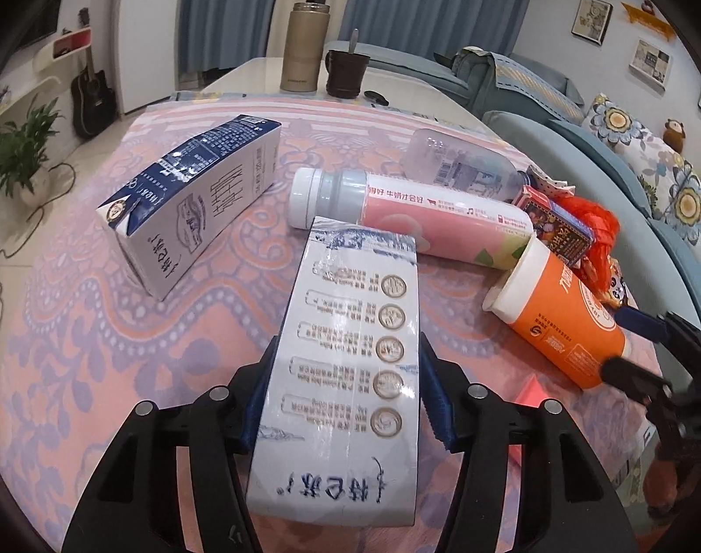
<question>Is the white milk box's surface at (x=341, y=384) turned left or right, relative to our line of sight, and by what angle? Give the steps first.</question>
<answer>Normal (right, down, forward): x=0.19, y=-0.60, z=-0.77
Result: 10° right</answer>
